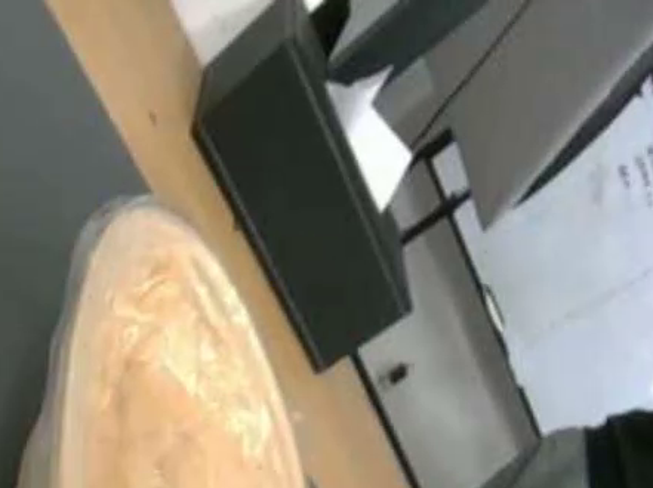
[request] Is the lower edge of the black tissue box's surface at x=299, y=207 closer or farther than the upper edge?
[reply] farther
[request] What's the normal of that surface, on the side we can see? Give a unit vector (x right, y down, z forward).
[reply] (0.03, 0.46, -0.89)
